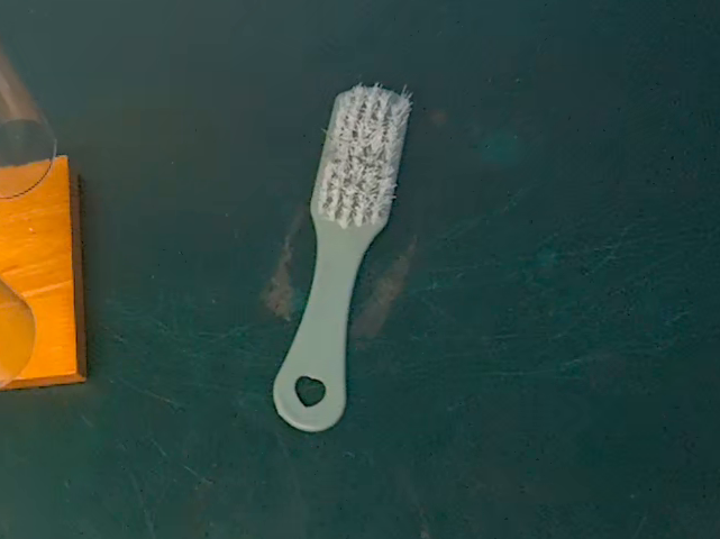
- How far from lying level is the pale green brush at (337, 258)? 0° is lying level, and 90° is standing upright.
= 6 degrees.
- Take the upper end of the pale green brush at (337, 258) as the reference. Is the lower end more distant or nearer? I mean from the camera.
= Nearer.
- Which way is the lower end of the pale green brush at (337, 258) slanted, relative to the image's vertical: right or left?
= Left.
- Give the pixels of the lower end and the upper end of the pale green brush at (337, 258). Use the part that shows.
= (301, 429) and (374, 86)
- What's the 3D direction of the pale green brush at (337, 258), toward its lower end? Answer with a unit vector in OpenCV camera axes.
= [-0.21, 0.96, -0.21]
